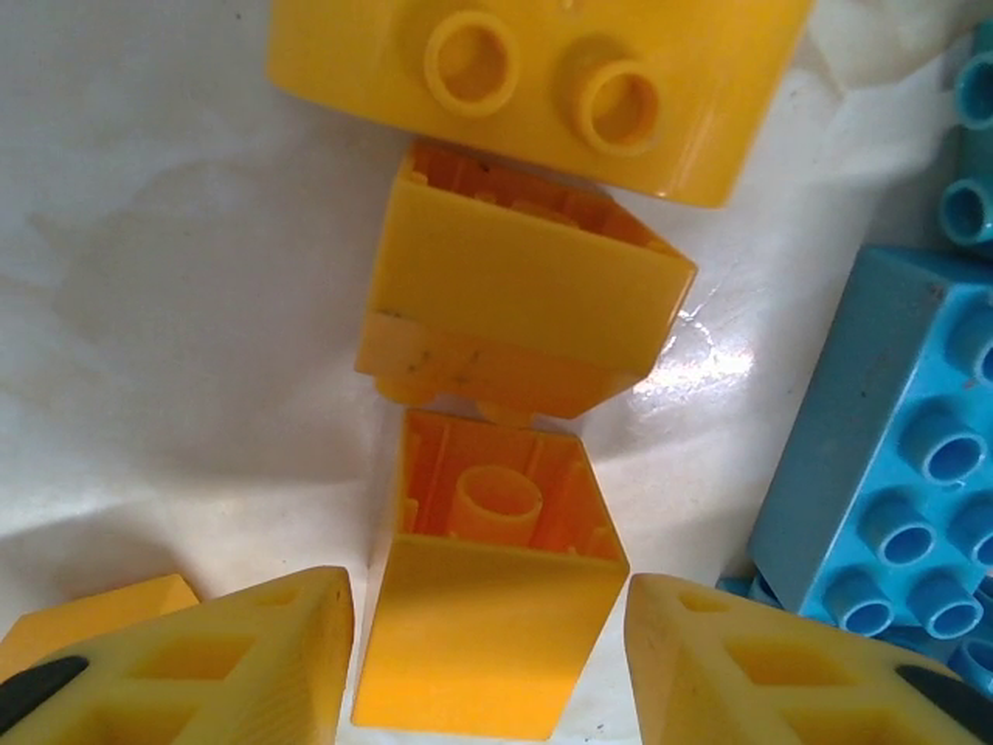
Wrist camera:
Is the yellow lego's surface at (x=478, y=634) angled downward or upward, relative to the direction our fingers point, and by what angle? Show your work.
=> Normal (right, down, forward): x=0.08, y=0.44, z=-0.89
Fingers: x=-0.01, y=-0.43, z=0.90
Result: Downward by 1 deg
